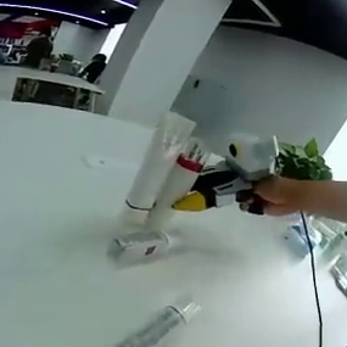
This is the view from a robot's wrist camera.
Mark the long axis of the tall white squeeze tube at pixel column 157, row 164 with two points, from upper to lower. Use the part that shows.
column 181, row 116 and column 134, row 213
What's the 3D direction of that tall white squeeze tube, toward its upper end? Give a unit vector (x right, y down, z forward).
x=0.44, y=-0.86, z=-0.25
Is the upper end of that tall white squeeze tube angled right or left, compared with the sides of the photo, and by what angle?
right by 26 degrees
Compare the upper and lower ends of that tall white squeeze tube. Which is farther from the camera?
lower
